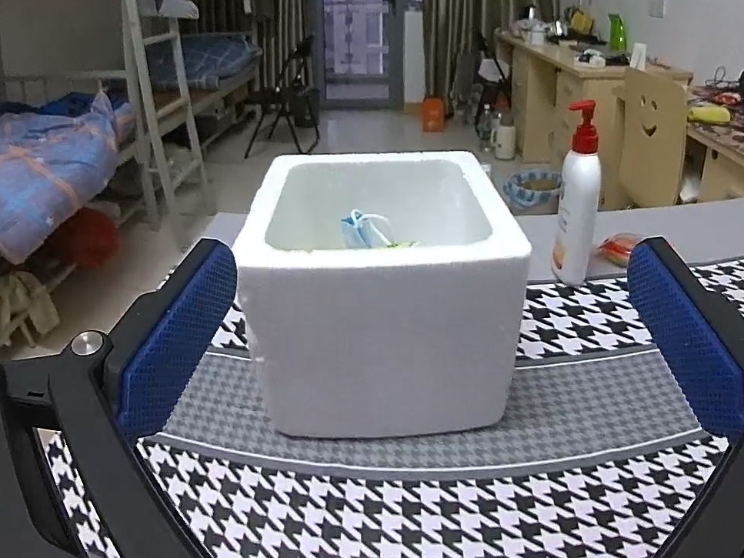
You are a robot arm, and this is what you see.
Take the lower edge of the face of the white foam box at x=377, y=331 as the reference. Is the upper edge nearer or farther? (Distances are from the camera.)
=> Nearer
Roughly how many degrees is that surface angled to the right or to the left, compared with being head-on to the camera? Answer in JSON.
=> {"direction": "right", "degrees": 3}
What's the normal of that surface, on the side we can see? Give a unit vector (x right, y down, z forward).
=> (0.02, 0.57, -0.82)
